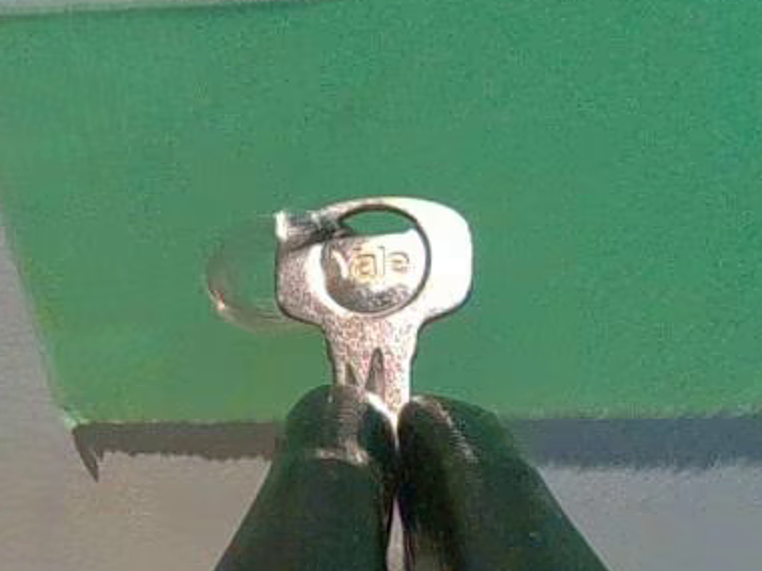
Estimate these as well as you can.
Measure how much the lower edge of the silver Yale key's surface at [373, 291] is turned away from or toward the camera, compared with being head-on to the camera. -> Toward the camera by 35 degrees.
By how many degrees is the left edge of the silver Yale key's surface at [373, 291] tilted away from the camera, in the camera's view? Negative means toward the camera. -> 0
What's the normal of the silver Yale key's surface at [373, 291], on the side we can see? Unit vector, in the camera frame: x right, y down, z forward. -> (0.01, -0.57, -0.82)
